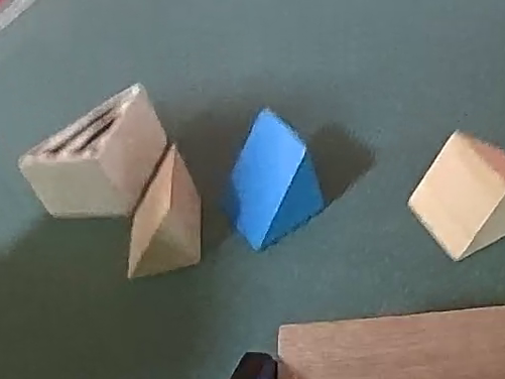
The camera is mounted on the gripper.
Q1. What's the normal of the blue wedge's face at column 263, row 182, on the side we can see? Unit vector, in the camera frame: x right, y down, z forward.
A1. (-0.79, -0.12, -0.60)

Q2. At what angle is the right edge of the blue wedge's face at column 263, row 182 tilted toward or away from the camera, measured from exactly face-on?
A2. 52 degrees toward.

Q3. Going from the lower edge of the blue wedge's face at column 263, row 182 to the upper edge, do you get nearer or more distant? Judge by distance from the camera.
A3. More distant.

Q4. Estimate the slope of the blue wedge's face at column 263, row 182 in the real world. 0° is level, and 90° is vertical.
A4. 45 degrees.

